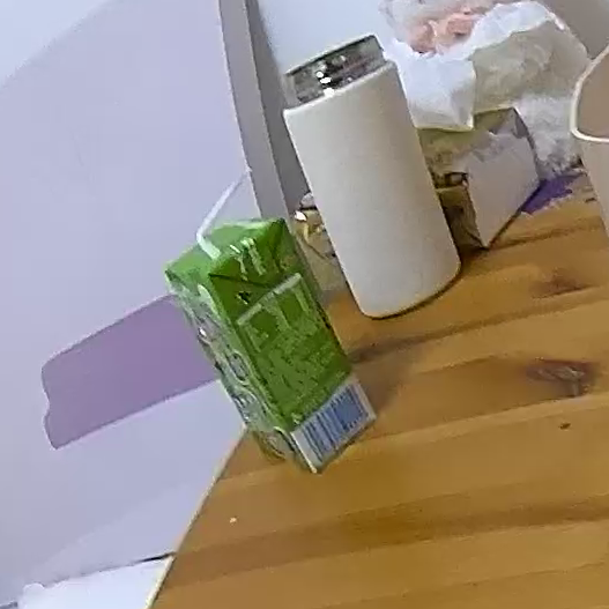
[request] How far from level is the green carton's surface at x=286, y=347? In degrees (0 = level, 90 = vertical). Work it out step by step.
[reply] Normal (right, down, forward): [0.43, 0.08, -0.90]
Up: [-0.45, -0.84, -0.31]
Result: 89°.
